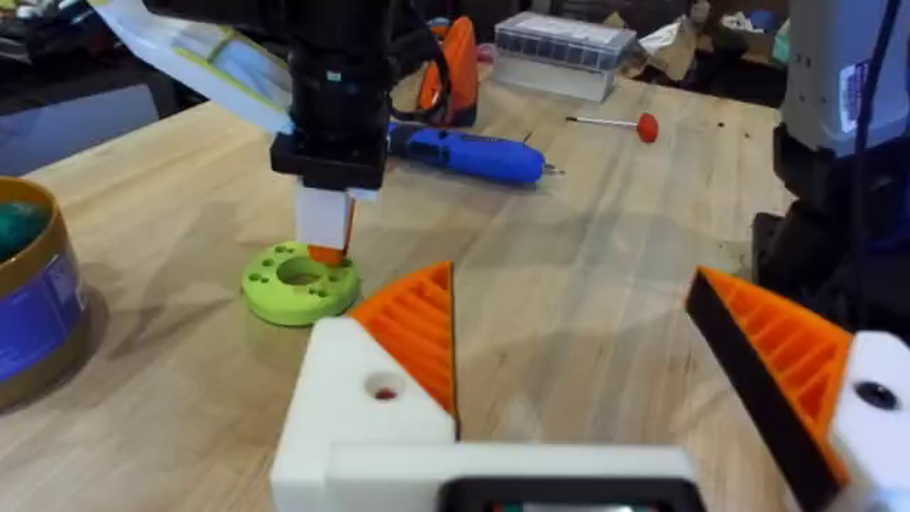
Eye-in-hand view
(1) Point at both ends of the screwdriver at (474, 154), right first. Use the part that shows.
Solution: (560, 172) and (387, 135)
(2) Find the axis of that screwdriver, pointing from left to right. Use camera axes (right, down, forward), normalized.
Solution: [0.94, 0.25, -0.24]
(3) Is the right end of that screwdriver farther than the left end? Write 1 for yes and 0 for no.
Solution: 0
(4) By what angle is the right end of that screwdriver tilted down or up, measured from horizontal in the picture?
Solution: down by 12 deg
